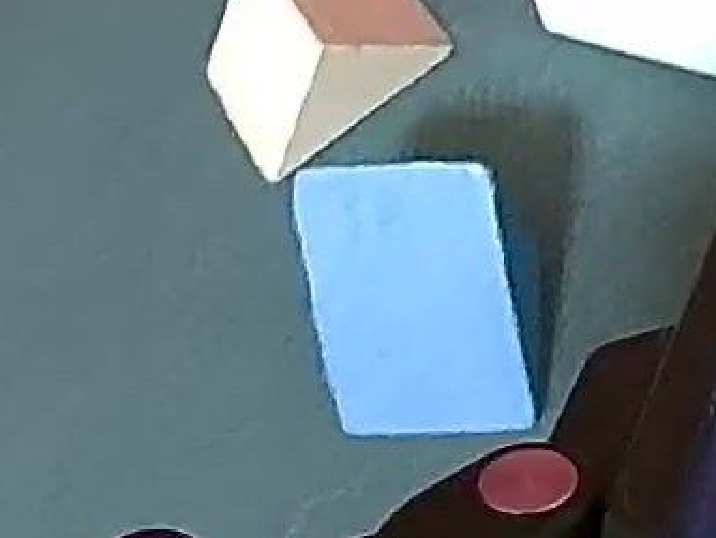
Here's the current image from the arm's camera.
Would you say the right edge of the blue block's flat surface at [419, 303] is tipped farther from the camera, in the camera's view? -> no
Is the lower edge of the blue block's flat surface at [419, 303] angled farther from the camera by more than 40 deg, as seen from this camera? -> no
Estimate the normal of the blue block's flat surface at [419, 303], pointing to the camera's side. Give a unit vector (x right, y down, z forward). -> [-0.35, 0.32, -0.88]
